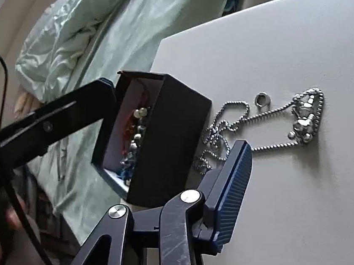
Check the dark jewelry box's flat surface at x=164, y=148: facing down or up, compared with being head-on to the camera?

Down

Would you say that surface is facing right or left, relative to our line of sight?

Right

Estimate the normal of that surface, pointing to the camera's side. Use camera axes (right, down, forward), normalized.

x=0.57, y=0.19, z=-0.80

